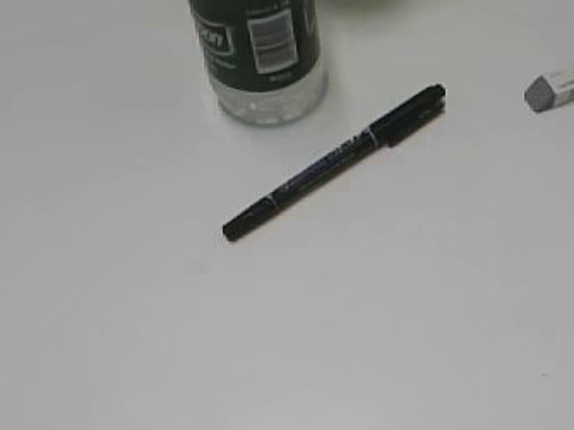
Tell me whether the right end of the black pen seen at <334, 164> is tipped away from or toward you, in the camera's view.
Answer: away from me
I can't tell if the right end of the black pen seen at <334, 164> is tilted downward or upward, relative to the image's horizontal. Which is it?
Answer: upward
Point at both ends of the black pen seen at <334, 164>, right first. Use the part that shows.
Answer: <446, 93> and <224, 233>
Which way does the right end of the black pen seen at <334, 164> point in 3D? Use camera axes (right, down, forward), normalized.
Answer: (0.81, -0.52, 0.28)
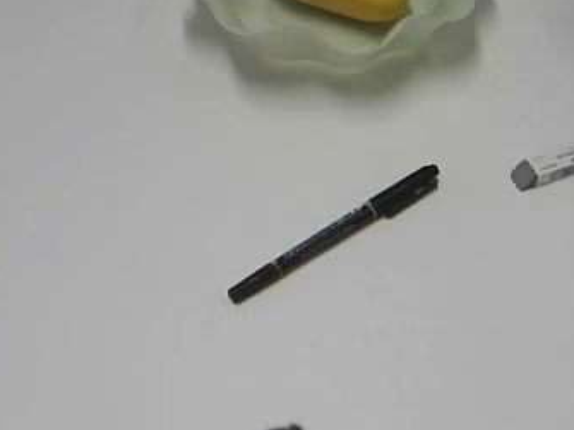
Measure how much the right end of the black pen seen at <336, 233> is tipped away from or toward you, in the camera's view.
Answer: away from me by 20 degrees
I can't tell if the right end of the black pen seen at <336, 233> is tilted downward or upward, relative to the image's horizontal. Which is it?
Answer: upward
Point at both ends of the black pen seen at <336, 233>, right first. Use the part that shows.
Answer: <439, 171> and <229, 297>
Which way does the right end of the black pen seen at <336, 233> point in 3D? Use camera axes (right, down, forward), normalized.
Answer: (0.82, -0.48, 0.30)
